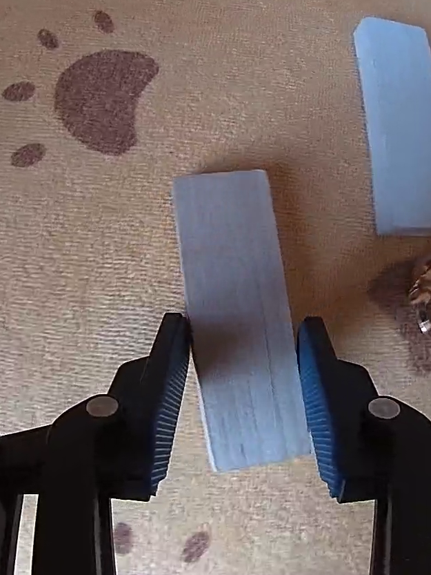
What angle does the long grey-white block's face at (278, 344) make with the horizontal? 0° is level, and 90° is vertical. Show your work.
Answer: Normal (right, down, forward): [0.05, -0.10, -0.99]
Up: [0.10, -0.07, -0.99]
Result: 4°
